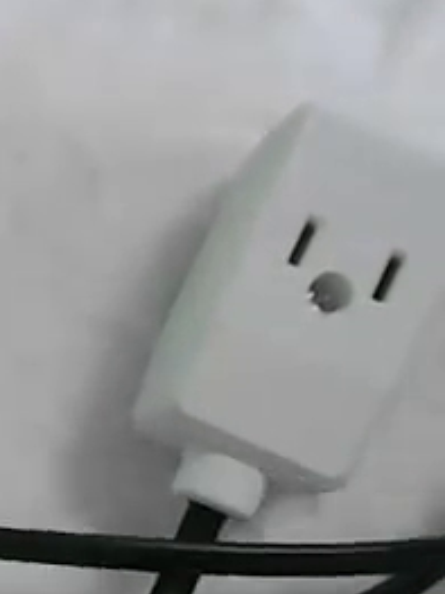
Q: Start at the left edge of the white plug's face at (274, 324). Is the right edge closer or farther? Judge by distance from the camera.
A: Farther.
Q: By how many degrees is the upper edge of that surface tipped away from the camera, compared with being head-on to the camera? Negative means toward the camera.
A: 7
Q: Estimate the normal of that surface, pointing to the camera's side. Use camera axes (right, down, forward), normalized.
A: x=0.30, y=-0.14, z=-0.94
